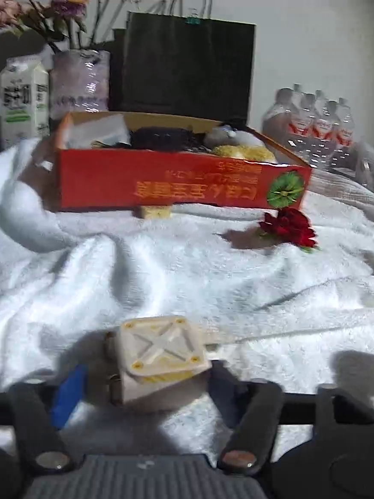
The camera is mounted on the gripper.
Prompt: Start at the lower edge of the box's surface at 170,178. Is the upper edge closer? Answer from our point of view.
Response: yes

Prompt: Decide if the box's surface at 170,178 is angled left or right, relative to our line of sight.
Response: right

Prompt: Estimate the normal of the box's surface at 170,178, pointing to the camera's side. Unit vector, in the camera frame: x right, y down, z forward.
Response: x=0.26, y=0.59, z=-0.77

